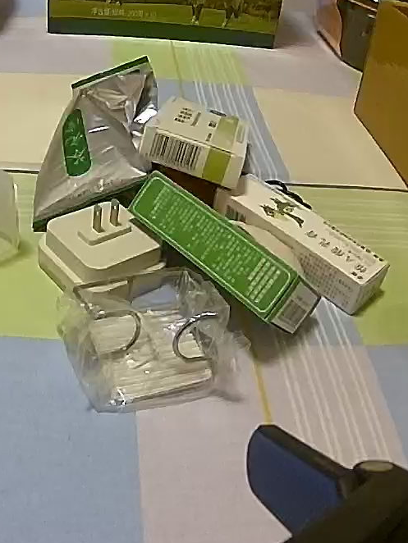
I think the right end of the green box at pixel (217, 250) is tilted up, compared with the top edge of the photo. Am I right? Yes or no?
No.
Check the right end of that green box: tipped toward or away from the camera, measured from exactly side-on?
Toward the camera.
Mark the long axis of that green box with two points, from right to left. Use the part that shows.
(295, 311) and (137, 190)
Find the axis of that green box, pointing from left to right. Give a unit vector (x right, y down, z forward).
x=0.69, y=0.55, z=-0.47
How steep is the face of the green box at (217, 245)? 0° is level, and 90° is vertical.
48°.
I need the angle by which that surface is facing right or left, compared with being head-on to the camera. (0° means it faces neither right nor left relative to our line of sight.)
24° left.
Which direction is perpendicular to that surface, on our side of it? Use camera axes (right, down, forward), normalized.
x=-0.41, y=-0.24, z=-0.88
